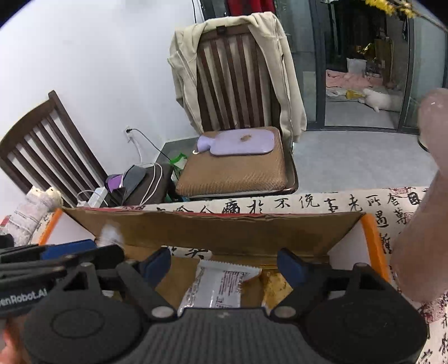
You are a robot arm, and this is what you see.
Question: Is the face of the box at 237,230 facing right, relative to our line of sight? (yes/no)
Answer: No.

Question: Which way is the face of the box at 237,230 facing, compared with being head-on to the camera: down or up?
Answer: Down.

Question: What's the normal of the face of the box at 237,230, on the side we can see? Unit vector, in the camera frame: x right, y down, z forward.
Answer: (-0.18, 0.67, -0.72)

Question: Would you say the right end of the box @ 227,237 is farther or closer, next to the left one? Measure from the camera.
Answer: Closer.

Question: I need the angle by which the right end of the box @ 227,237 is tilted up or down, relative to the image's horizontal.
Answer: Down by 4 deg.

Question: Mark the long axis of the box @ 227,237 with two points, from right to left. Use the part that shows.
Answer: 391,240 and 63,218

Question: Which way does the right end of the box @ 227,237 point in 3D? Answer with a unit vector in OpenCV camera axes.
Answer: (0.97, 0.00, -0.25)

